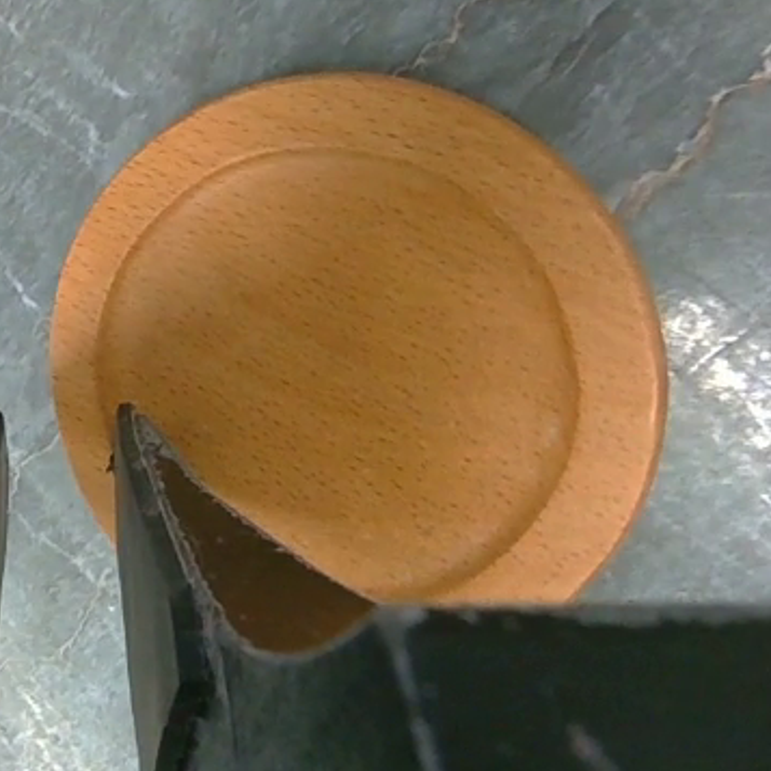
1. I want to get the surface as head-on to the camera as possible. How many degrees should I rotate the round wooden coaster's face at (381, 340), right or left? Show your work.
Normal (right, down, forward): [-0.17, 0.15, -0.97]
Result: turn it right by 10°
